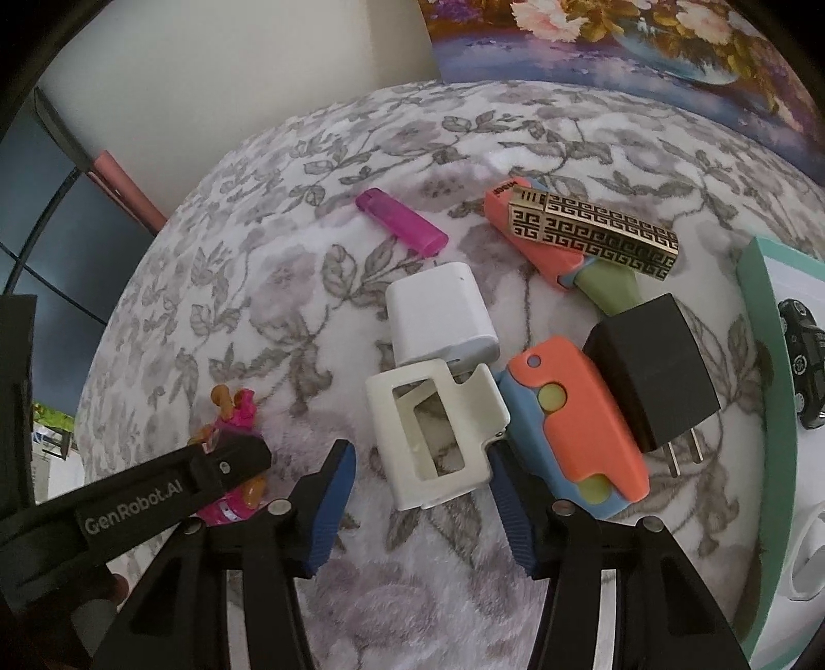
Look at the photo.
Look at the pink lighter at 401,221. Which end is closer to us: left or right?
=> The right end
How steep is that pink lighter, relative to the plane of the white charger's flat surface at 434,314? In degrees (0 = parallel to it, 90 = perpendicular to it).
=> 4 deg
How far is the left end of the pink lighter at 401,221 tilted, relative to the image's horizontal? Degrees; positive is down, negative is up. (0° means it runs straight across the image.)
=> -37
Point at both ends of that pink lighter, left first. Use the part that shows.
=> 360,192 and 441,252
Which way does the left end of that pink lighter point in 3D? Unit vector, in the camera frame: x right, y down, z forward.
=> (-0.58, -0.65, 0.49)
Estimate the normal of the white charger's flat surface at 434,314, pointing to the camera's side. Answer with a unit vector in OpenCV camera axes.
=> (-0.29, -0.47, -0.83)
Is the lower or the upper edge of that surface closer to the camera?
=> The lower edge
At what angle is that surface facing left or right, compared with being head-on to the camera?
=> 16 deg left
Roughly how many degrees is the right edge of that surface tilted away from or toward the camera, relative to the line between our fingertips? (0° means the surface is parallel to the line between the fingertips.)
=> 16 deg toward the camera
